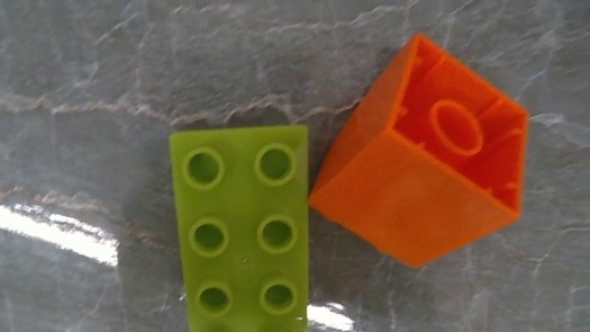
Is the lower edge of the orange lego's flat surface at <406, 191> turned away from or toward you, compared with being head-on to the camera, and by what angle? 45 degrees away
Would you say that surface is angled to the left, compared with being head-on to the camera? Yes
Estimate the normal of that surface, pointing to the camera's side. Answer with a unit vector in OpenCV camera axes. (-0.29, 0.66, -0.69)
